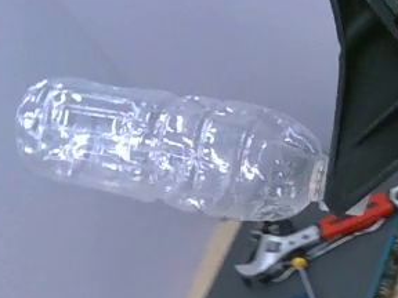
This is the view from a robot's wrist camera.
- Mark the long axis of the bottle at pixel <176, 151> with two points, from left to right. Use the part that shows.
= <16, 117> and <324, 184>
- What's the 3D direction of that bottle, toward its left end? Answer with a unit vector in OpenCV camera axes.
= x=-0.91, y=-0.18, z=0.38
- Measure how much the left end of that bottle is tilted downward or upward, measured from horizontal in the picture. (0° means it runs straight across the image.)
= Up by 12 degrees
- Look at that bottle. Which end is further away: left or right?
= Left
